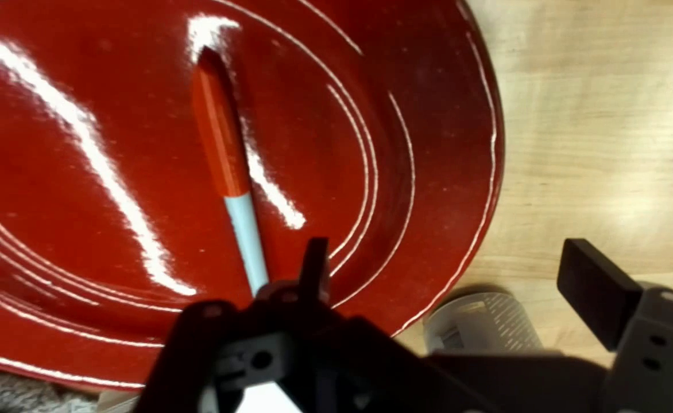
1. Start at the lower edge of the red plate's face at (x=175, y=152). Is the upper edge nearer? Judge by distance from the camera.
yep
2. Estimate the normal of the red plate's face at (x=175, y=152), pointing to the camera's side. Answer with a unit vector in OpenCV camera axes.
(0.07, 0.65, -0.76)
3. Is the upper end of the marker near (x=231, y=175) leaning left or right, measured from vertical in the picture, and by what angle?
left by 15 degrees
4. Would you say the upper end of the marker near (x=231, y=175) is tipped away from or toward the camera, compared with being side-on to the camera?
toward
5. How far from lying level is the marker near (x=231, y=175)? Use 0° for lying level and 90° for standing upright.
0 degrees
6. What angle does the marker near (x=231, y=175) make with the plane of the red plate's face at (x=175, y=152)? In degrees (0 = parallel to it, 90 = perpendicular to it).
1 degree
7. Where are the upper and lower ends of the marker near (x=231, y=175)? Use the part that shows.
(x=198, y=49) and (x=261, y=291)
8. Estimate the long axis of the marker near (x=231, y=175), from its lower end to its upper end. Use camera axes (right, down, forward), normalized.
(-0.05, -0.76, -0.64)
